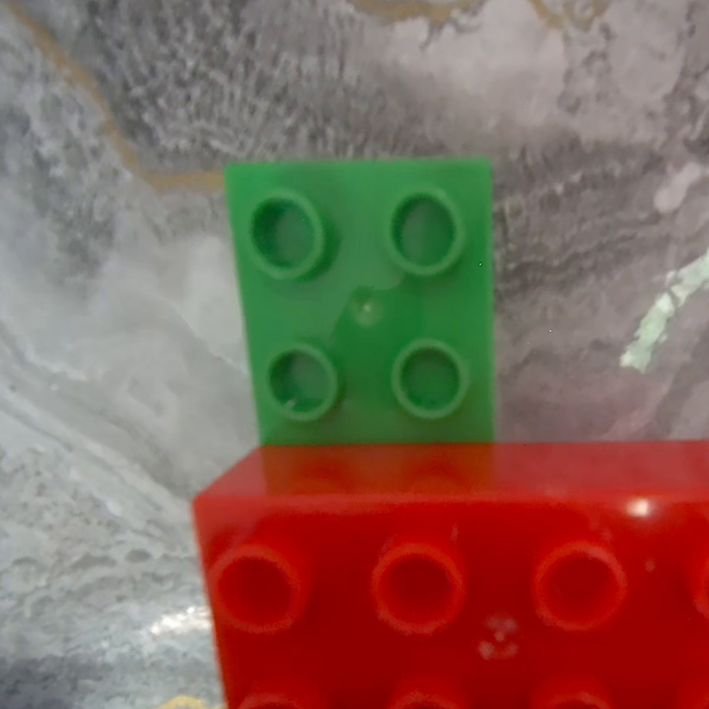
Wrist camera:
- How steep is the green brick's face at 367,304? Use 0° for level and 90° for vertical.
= 2°
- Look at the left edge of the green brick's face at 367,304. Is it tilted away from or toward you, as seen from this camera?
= away
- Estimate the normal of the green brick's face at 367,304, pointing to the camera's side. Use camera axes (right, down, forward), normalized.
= x=-0.24, y=0.11, z=-0.96
